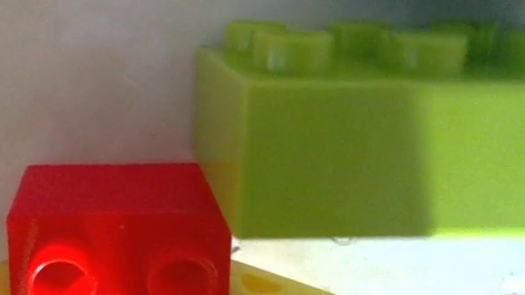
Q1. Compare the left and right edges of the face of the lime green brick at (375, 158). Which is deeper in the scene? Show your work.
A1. Normal (right, down, forward): x=0.26, y=0.30, z=-0.92
Result: right

